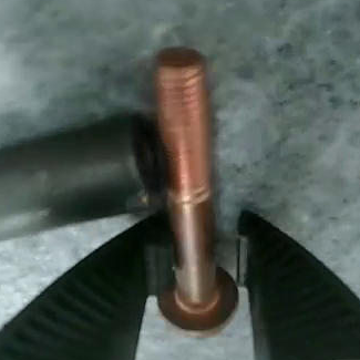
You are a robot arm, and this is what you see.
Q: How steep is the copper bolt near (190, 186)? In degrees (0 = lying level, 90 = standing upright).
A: 8 deg
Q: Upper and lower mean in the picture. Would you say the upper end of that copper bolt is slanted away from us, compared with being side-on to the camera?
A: no
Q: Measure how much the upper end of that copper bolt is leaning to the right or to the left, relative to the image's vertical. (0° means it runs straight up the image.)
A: 6 deg left
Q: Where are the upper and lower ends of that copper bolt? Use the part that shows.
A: (176, 47) and (204, 332)
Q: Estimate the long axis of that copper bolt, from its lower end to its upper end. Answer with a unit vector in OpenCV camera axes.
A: [-0.09, -0.79, -0.61]
